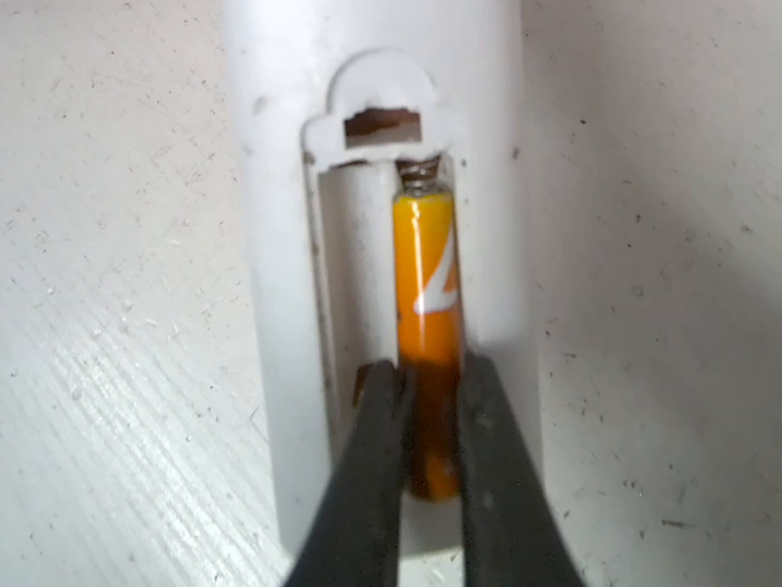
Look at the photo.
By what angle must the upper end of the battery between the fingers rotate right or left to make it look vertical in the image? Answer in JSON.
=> {"turn": "right", "degrees": 2}
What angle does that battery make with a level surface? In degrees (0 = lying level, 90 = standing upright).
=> 16°.
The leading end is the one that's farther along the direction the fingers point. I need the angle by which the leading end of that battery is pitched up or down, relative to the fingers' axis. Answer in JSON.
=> {"direction": "up", "degrees": 58}
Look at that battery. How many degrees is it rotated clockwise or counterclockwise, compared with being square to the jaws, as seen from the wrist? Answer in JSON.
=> {"direction": "counterclockwise", "degrees": 2}
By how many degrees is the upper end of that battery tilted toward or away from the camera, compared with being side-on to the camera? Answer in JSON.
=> {"direction": "toward", "degrees": 18}
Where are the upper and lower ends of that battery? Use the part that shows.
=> column 424, row 158 and column 436, row 500
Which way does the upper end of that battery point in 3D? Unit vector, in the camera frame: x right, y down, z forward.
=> [-0.04, -0.96, -0.27]
